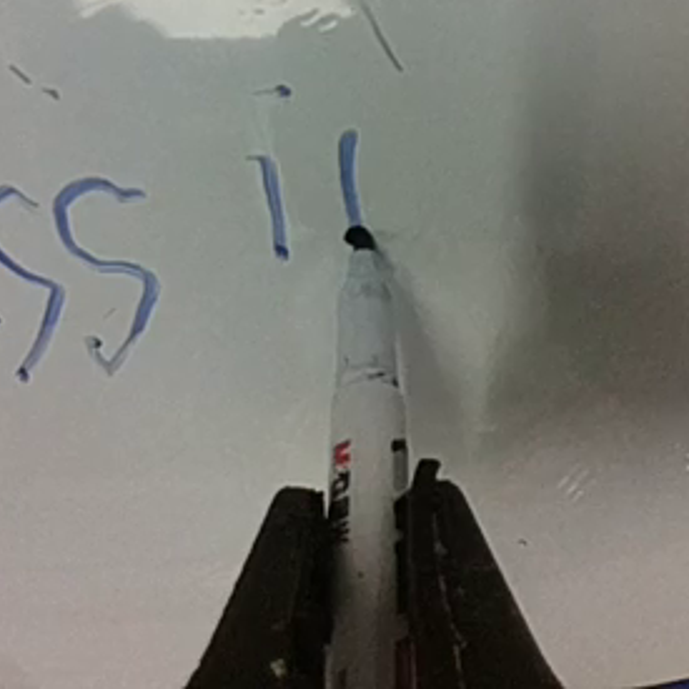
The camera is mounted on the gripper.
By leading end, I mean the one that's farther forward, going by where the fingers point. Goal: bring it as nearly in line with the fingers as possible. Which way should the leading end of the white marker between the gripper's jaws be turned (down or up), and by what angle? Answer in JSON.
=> {"turn": "up", "degrees": 11}
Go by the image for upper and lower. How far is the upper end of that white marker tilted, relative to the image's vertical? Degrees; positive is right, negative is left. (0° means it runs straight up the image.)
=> 0
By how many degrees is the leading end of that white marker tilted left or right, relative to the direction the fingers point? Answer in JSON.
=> {"direction": "right", "degrees": 1}
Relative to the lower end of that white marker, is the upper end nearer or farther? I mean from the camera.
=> farther
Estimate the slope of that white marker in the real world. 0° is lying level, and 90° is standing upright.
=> 34°
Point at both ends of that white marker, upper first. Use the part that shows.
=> 367,226 and 366,688
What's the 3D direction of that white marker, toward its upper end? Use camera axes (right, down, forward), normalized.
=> (0.03, -0.53, 0.85)
